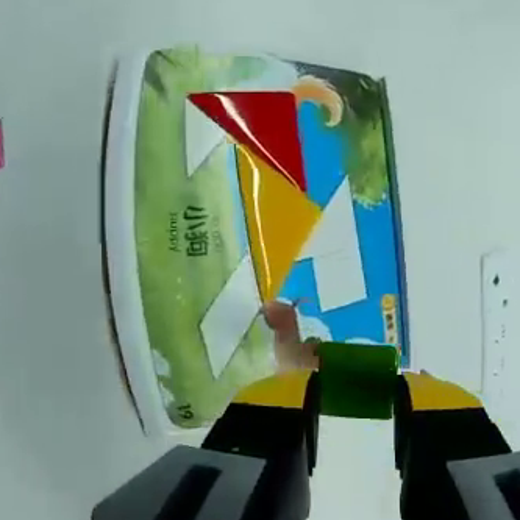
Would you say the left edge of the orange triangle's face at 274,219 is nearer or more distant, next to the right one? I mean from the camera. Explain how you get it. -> Normal (right, down, forward): [0.29, 0.03, -0.96]
Result: Nearer
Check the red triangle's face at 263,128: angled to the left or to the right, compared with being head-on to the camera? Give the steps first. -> Normal (right, down, forward): [0.29, 0.02, -0.96]
Result: Right
